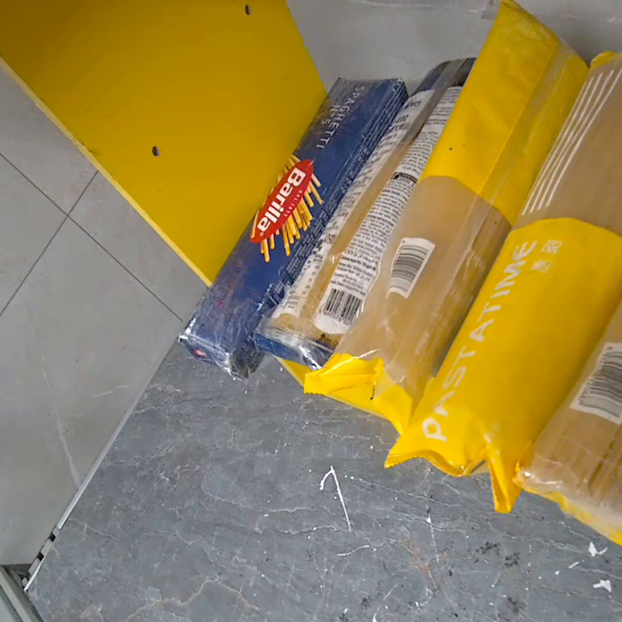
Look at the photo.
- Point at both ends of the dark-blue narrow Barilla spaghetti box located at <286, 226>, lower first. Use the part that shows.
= <204, 362> and <384, 64>
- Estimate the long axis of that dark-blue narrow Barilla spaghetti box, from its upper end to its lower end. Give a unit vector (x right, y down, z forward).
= (-0.50, 0.79, -0.37)
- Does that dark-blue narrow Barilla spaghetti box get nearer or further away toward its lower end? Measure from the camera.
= nearer
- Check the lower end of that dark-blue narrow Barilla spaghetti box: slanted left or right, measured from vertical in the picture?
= left
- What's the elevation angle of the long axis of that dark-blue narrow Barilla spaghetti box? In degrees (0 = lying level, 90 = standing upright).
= 2 degrees
